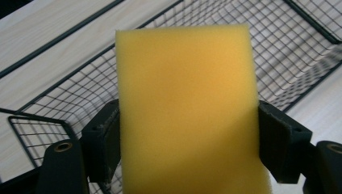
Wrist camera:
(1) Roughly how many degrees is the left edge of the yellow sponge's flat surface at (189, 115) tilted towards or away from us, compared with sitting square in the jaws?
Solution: towards us by 2 deg
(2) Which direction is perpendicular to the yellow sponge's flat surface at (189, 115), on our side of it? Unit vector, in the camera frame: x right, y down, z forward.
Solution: x=0.04, y=-0.05, z=-1.00
